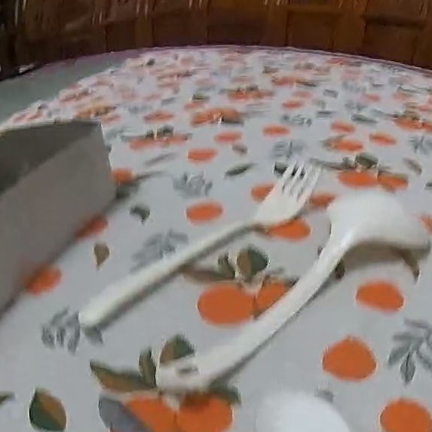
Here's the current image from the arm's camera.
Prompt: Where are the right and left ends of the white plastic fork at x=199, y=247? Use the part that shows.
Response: x=326, y=184 and x=80, y=322

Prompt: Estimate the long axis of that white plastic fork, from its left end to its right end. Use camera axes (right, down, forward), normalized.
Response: x=0.75, y=-0.39, z=0.53

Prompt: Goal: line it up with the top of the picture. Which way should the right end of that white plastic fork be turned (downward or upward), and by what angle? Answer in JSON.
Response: {"turn": "down", "degrees": 29}

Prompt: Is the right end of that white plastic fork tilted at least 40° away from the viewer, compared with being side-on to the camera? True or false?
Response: False.

